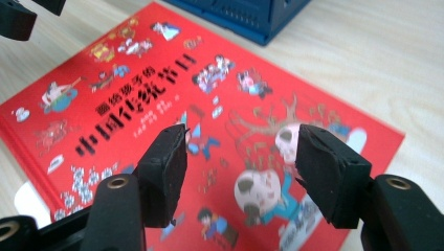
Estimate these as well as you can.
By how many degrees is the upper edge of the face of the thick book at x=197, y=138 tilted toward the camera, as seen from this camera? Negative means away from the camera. -26
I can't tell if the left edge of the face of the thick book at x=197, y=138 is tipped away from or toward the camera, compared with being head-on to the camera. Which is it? Away from the camera
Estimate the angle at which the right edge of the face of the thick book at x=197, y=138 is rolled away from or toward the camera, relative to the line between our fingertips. Toward the camera by 6 degrees
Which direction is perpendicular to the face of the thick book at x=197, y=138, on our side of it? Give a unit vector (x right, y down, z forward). [-0.09, -0.48, -0.87]
